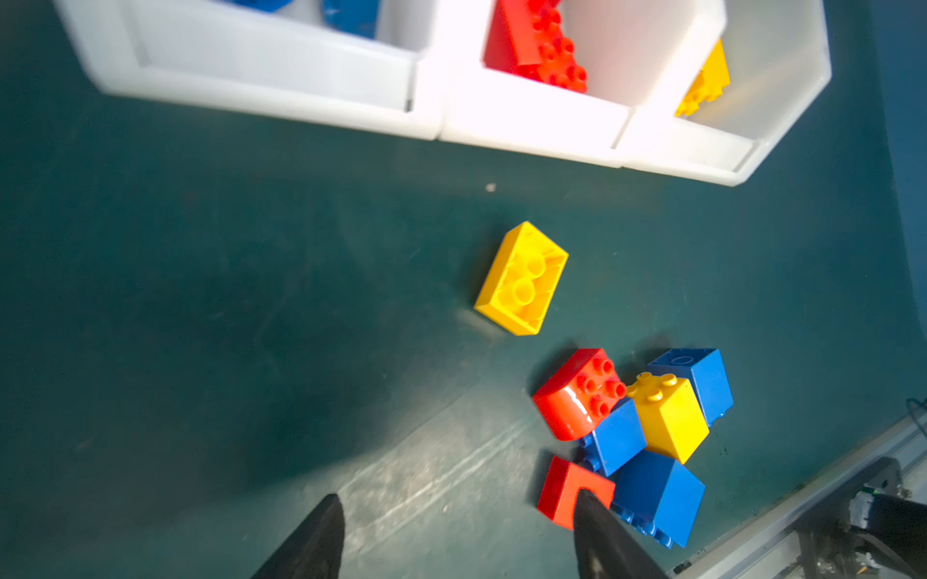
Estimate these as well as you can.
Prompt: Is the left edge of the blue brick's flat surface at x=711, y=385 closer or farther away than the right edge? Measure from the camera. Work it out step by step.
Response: Normal (right, down, forward): x=0.40, y=-0.14, z=-0.91
Result: Closer

